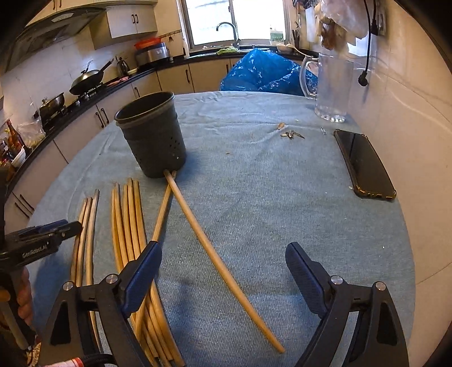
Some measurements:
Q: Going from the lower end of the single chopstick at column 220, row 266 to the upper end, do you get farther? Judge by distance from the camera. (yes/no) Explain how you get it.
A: Ends: upper column 165, row 170; lower column 283, row 353
Axis, lower to upper (right, down, forward): [-0.52, -0.60, 0.60]
Result: Yes
